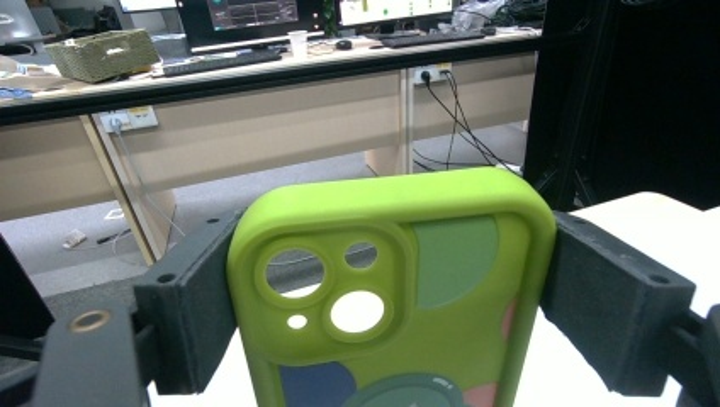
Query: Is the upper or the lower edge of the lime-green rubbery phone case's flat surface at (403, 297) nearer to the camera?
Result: Upper.
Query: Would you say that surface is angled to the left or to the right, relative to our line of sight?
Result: Right.
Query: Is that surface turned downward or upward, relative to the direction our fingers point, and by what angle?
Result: 3 degrees down.
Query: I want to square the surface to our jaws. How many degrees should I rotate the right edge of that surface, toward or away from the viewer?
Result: Turn it 6 degrees toward the viewer.
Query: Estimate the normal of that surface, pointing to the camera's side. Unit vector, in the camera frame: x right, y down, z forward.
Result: x=0.11, y=0.35, z=-0.93
